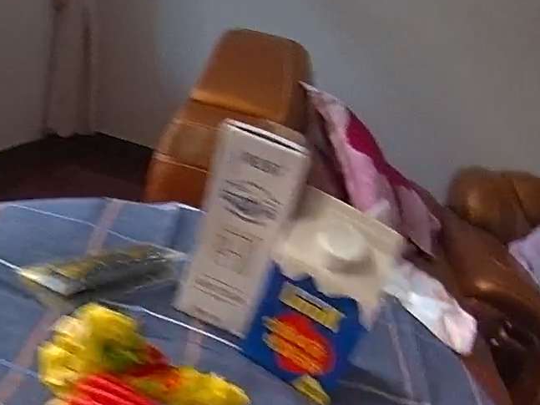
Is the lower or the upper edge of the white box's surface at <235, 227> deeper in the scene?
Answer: Lower.
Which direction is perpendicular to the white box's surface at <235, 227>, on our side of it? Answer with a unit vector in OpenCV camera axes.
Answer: x=-0.11, y=0.22, z=-0.97
